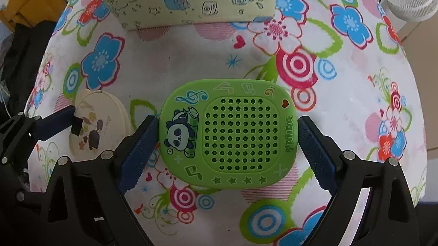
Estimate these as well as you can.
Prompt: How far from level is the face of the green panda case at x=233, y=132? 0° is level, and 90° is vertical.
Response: 5 deg

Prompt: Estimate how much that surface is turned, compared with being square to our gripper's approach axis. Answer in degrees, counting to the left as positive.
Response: 0

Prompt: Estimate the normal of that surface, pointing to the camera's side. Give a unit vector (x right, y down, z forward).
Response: [-0.05, -0.05, -1.00]

